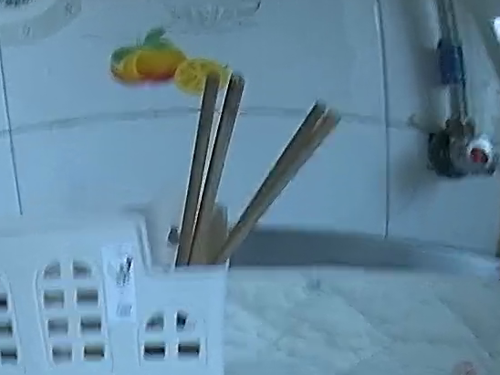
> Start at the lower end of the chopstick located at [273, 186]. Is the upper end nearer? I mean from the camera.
yes
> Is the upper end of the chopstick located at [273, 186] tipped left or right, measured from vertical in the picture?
right
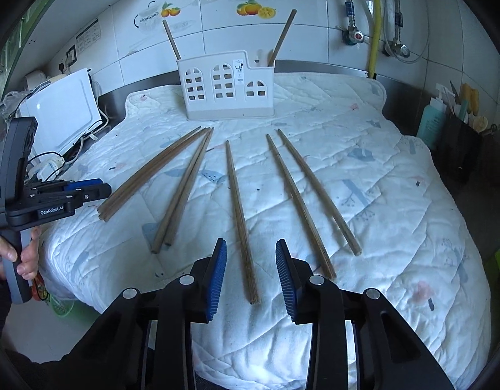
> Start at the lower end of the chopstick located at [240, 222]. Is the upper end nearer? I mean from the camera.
no
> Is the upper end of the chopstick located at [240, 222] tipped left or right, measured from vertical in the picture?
left
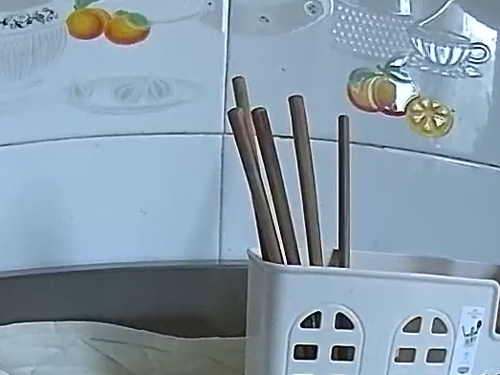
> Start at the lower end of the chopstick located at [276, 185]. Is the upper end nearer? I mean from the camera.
yes
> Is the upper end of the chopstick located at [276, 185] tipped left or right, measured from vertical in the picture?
left
